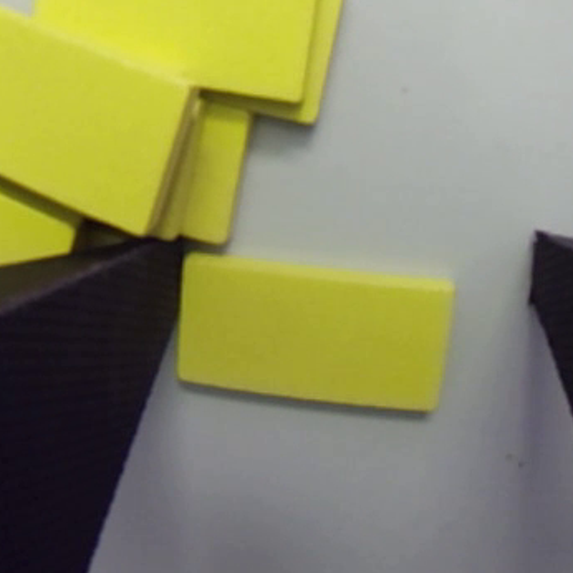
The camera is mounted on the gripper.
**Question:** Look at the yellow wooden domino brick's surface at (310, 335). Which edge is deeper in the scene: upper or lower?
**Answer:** the lower edge

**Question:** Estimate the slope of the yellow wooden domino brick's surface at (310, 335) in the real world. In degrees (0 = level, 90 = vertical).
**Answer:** 1°

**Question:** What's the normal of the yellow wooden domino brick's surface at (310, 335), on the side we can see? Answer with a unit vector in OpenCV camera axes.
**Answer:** x=-0.14, y=0.30, z=-0.94

